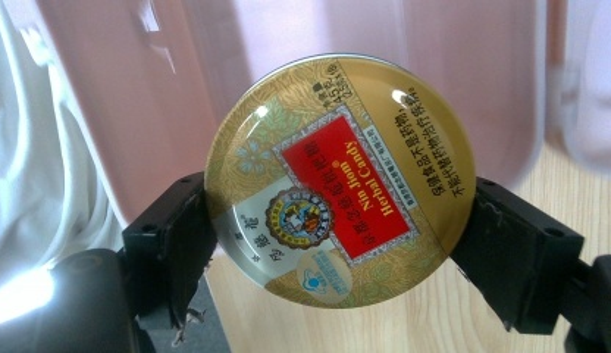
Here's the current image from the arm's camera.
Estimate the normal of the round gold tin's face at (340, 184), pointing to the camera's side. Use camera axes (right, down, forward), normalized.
(-0.03, 0.28, -0.96)

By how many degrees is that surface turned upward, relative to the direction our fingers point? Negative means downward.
2

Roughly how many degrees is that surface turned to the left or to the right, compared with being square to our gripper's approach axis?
left by 3°

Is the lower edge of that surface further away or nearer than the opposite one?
further away

